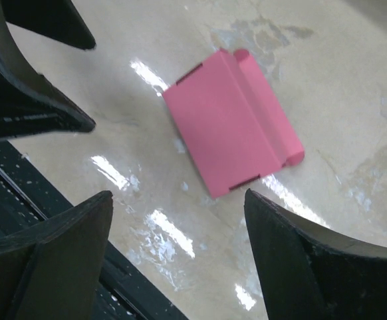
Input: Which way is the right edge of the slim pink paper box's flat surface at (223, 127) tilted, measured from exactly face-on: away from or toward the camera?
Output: toward
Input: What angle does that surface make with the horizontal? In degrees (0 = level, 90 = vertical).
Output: 26 degrees
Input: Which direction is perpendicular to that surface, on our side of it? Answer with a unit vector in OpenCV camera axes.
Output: [-0.44, 0.12, -0.89]
